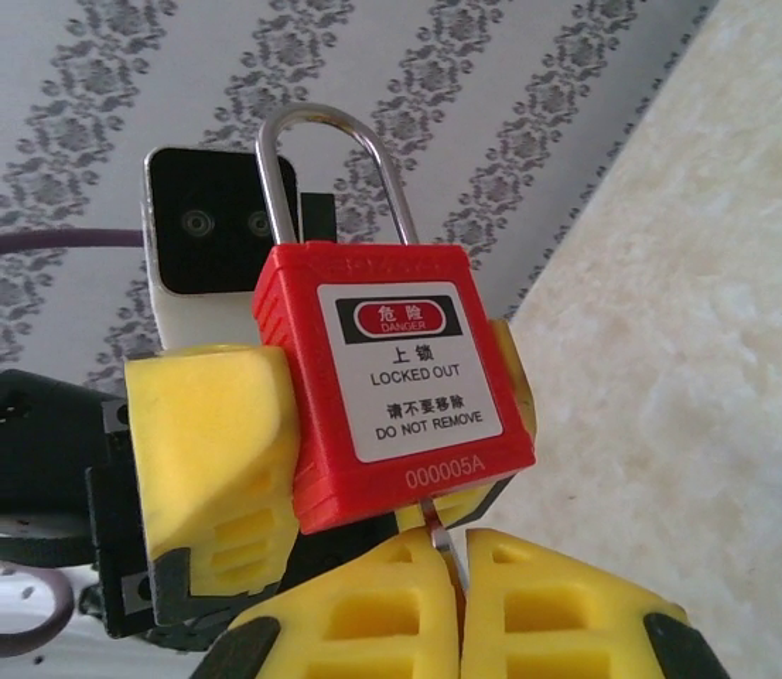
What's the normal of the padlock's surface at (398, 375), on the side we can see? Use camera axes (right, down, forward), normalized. x=0.36, y=-0.37, z=-0.86
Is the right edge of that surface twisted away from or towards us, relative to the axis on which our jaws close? Away from us.
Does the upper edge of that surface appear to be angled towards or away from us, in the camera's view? Away from us.
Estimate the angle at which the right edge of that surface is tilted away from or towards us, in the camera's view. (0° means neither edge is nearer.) 23° away from us.
